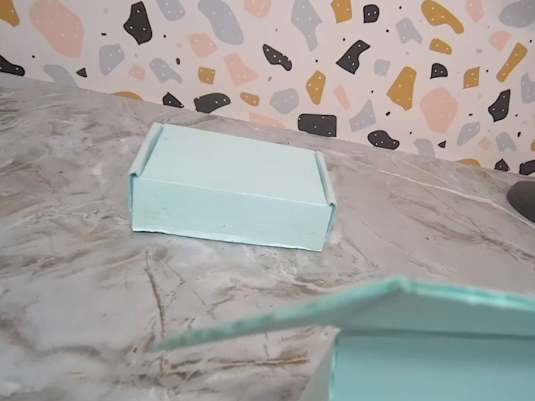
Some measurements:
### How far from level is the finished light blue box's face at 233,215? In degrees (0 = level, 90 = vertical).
83 degrees

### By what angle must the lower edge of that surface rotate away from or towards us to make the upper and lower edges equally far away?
turn it 25 degrees towards us

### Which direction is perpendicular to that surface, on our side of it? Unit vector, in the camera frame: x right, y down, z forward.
x=0.04, y=0.39, z=-0.92

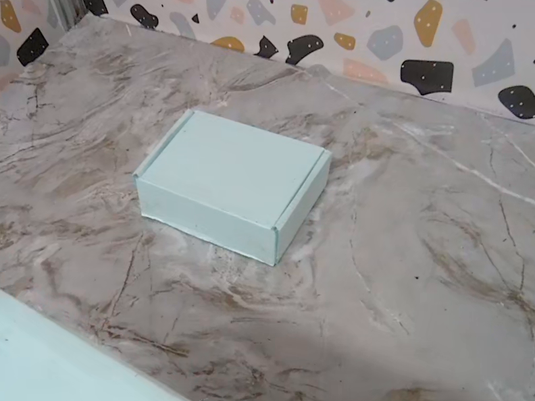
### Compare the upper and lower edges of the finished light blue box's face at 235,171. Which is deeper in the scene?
upper

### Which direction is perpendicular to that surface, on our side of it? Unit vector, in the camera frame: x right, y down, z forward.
x=-0.04, y=-0.72, z=-0.70

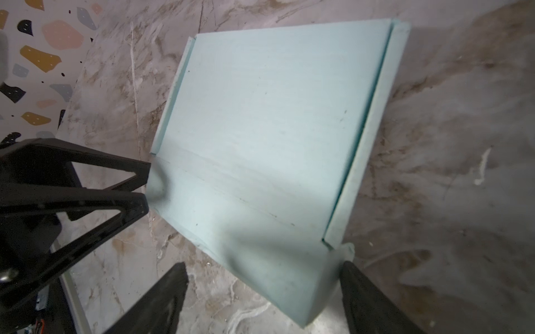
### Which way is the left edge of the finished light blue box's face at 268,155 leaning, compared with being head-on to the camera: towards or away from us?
away

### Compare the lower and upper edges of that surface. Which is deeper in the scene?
upper

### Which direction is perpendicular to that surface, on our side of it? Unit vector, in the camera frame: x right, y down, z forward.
x=-0.46, y=-0.15, z=-0.88

